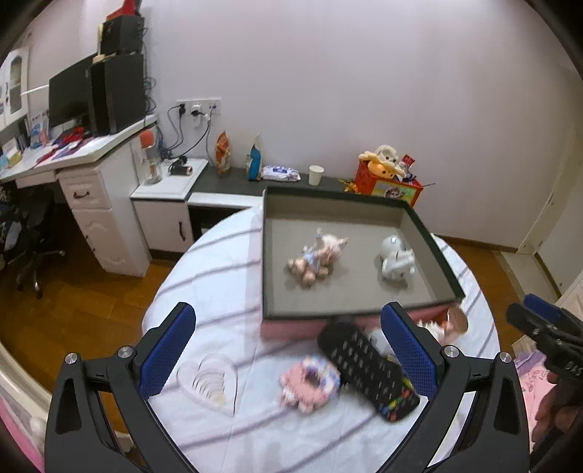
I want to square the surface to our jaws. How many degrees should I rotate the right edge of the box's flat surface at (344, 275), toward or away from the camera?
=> Turn it 6 degrees toward the camera.
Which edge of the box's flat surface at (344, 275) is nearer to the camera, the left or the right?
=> Left.
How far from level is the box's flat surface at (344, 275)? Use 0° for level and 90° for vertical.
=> 1 degree.
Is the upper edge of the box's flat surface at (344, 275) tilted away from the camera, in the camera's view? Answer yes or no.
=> Yes.
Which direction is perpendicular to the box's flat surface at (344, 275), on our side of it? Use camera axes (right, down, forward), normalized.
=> x=0.14, y=-0.72, z=-0.68
